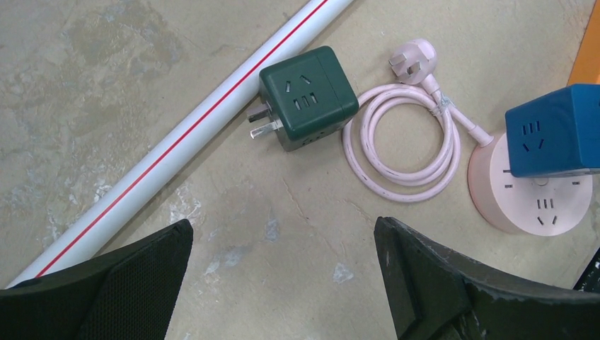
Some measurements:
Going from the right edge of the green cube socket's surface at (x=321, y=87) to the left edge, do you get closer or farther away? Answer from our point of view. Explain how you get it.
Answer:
Normal (right, down, forward): [0.11, -0.12, -0.99]
Result: Closer
